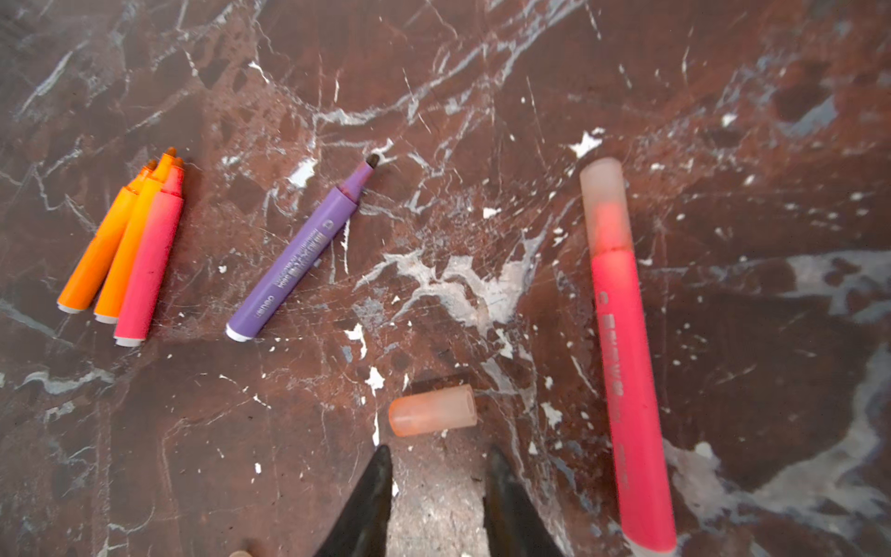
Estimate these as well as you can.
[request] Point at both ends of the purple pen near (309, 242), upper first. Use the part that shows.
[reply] (378, 155) and (233, 339)
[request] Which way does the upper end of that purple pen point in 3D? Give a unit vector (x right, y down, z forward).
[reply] (0.67, -0.74, -0.05)
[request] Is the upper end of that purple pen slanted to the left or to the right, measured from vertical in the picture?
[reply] To the right.
